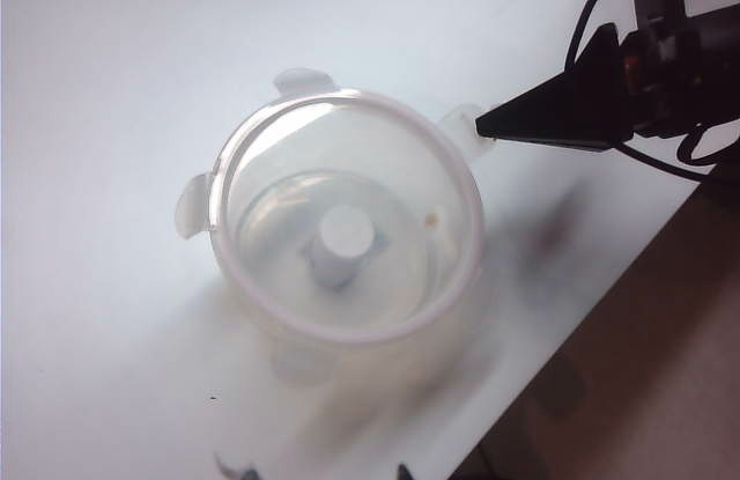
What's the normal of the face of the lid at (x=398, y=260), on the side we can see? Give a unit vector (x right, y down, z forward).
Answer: (0.21, -0.37, -0.91)
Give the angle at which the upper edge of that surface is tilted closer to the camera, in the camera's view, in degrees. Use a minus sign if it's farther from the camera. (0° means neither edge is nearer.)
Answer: -20
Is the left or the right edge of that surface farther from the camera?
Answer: right
